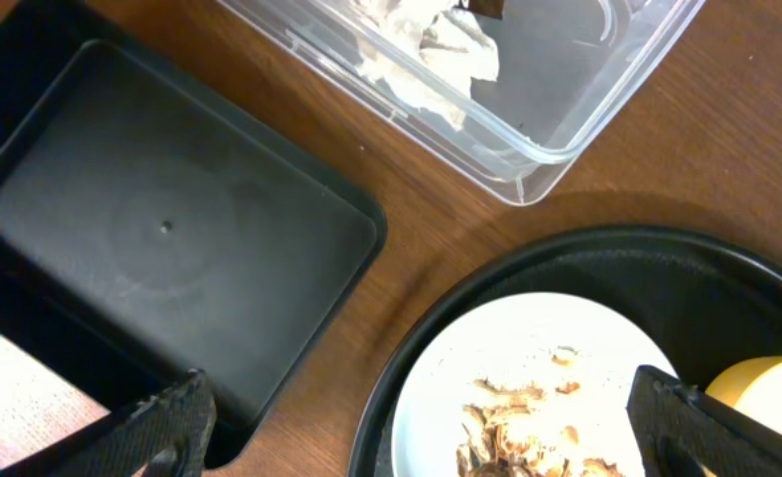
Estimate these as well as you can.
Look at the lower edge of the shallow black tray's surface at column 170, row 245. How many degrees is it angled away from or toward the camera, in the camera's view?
4 degrees toward
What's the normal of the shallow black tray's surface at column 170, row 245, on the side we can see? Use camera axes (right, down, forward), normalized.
x=-0.07, y=-0.08, z=-0.99
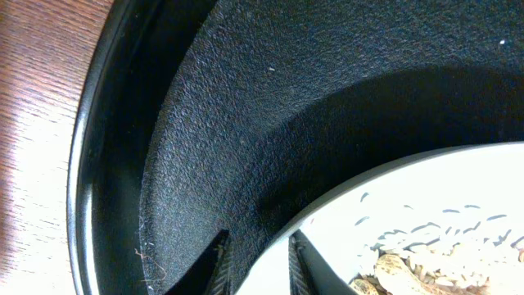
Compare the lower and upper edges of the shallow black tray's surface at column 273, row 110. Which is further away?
Lower
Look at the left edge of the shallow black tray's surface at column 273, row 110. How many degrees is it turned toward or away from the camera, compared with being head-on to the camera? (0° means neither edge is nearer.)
2 degrees toward
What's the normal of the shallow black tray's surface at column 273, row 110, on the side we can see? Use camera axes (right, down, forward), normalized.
x=-0.01, y=0.29, z=-0.96
